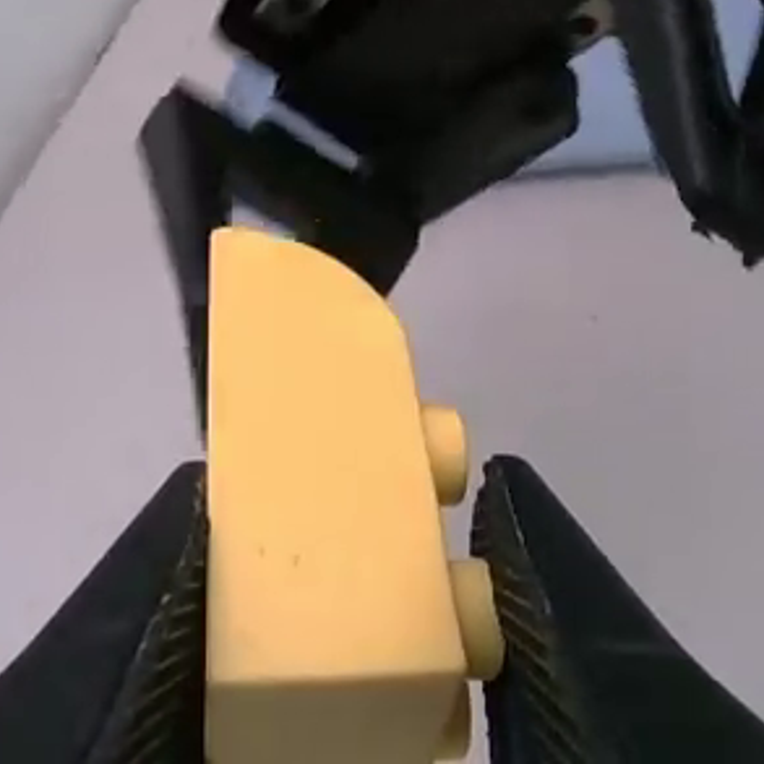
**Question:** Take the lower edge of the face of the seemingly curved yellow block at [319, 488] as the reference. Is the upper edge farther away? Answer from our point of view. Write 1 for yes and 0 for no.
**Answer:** 1

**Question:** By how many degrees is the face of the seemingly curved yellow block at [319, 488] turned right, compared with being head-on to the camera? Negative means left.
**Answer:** 4

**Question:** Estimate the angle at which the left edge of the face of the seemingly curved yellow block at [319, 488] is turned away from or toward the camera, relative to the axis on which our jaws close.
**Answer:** 5 degrees toward

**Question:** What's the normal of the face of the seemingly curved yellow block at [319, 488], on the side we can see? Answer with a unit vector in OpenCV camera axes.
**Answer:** (0.10, -0.66, -0.74)

